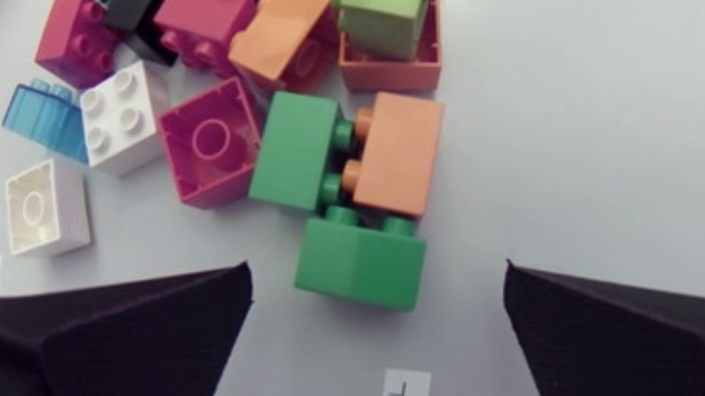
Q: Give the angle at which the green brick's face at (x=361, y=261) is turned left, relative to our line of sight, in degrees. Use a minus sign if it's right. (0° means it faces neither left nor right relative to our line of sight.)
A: 5
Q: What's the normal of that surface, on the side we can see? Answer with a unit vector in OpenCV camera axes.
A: [-0.10, -0.15, -0.98]
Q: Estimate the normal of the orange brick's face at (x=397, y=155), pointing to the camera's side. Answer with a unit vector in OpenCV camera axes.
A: [-0.09, -0.17, -0.98]
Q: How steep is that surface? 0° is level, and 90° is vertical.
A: 1°
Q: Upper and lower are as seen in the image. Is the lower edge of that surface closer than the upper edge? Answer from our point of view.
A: Yes
